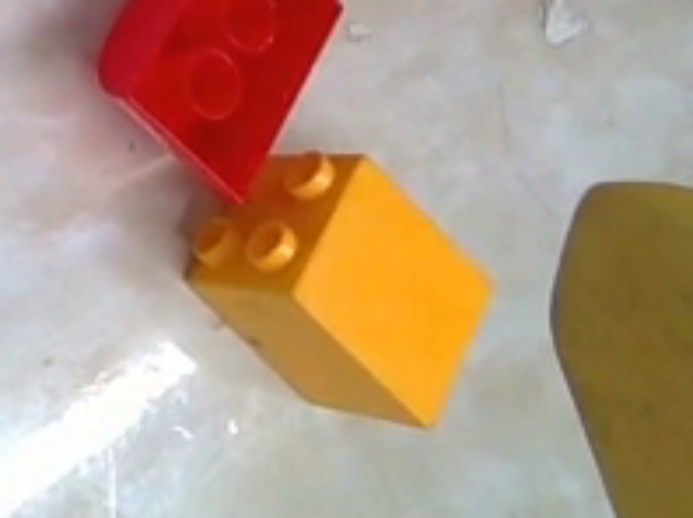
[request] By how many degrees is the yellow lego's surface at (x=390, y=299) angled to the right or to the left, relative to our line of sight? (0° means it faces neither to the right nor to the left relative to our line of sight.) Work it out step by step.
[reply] Normal (right, down, forward): x=0.65, y=0.04, z=-0.76
Result: Right by 42 deg.
